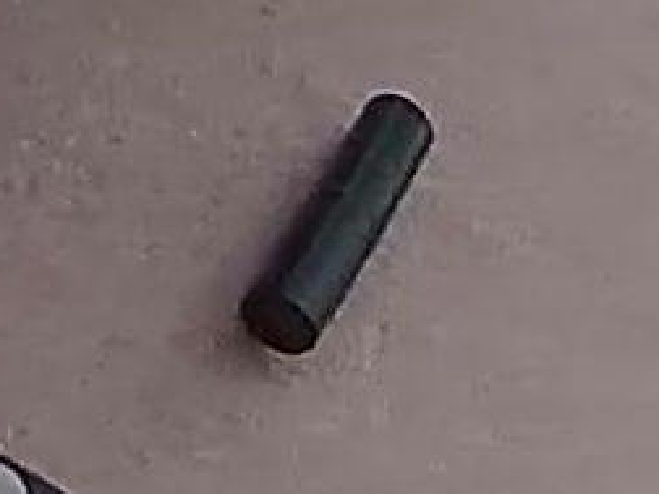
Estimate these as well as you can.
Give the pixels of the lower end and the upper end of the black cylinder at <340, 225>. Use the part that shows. <266, 345> and <409, 101>
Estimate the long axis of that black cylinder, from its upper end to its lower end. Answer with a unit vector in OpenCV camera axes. x=-0.44, y=0.72, z=-0.54
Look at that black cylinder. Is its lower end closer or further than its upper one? Closer
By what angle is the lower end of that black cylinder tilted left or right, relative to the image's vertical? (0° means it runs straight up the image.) Left by 30°
